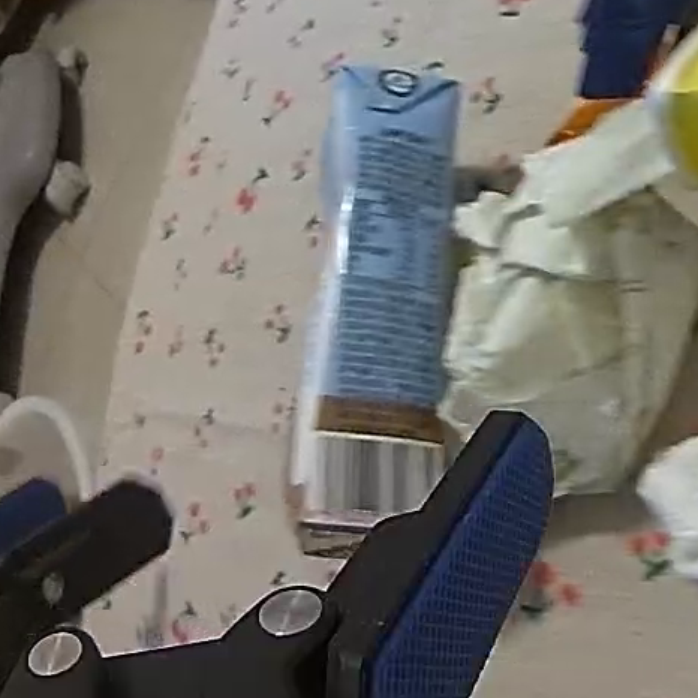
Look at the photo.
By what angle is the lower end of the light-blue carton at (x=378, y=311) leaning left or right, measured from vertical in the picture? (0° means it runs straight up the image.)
Left by 4 deg
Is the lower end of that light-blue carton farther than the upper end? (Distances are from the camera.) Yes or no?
No
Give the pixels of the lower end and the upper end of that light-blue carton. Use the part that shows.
(x=371, y=558) and (x=407, y=66)
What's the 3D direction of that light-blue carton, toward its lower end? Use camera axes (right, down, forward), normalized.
x=-0.09, y=0.94, z=-0.32
